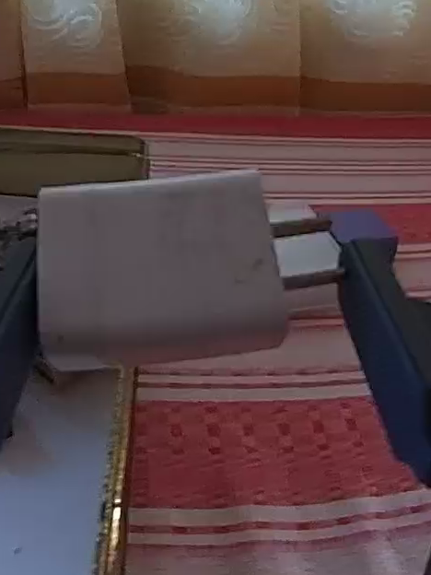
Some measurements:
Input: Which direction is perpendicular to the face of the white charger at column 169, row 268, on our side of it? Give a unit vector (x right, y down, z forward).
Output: (0.04, -0.31, -0.95)
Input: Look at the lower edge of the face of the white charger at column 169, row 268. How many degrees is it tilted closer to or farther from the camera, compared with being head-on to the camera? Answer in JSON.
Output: {"direction": "closer", "degrees": 20}
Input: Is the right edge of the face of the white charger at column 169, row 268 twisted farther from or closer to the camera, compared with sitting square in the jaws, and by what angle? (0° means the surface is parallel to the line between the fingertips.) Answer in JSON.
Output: {"direction": "none", "degrees": 0}
